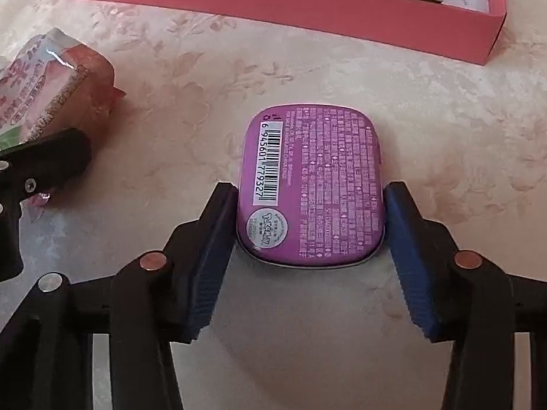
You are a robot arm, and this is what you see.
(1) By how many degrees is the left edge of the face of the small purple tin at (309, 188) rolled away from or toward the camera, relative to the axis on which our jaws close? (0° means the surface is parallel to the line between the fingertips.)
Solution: 1° toward
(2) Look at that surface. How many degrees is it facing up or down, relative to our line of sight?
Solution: 22° up
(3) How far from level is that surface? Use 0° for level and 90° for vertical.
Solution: 1°
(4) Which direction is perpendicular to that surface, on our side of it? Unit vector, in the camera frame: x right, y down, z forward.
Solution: (-0.07, -0.34, -0.94)
